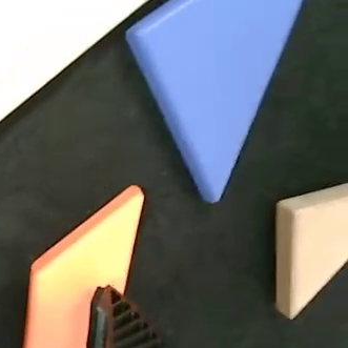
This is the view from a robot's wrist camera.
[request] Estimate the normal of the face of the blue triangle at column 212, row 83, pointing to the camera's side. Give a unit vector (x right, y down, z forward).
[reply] x=0.35, y=0.26, z=-0.90
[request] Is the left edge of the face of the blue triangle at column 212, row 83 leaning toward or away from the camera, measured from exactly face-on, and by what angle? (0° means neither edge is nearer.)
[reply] toward by 24°
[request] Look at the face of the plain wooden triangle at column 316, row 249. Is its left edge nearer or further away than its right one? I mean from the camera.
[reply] nearer
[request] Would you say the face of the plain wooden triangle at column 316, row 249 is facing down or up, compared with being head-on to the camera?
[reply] down
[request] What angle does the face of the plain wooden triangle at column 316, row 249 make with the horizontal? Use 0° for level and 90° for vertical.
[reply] 1°
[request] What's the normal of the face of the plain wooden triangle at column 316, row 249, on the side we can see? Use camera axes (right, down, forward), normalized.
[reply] x=0.35, y=0.27, z=-0.90
